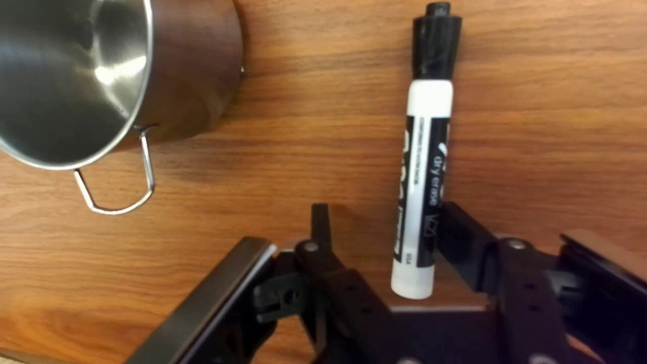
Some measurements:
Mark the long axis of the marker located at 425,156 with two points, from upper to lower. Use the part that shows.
439,2 and 411,298
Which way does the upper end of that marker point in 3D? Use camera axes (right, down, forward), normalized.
[0.05, -0.98, -0.17]
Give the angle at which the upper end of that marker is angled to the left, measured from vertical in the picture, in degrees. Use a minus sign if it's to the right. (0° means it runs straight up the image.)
-5
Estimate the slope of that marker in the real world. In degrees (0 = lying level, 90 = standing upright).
1 deg
